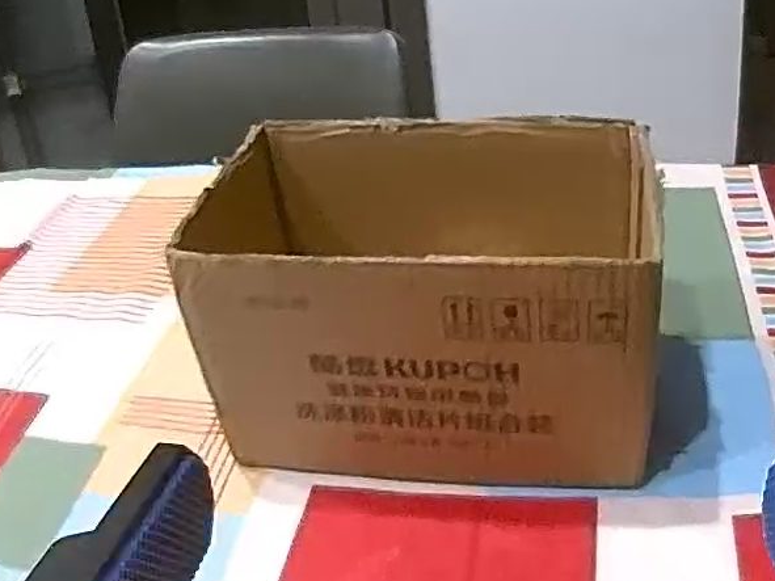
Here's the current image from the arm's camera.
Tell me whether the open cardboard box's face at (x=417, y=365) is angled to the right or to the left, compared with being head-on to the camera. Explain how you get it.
Normal (right, down, forward): [-0.22, 0.60, -0.77]
Result: left
